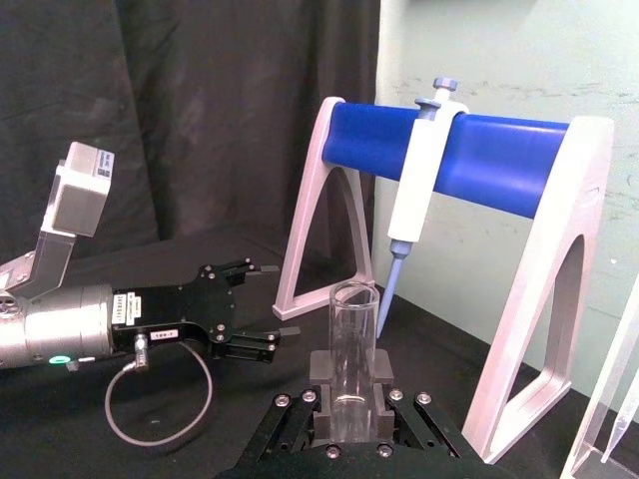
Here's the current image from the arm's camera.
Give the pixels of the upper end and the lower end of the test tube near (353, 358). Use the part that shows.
(352, 281) and (354, 442)
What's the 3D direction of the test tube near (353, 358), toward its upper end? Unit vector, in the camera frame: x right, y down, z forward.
x=-0.03, y=-0.98, z=-0.21
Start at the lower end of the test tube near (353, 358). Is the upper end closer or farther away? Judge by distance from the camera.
closer
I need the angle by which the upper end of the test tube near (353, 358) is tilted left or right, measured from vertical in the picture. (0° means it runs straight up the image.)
0 degrees
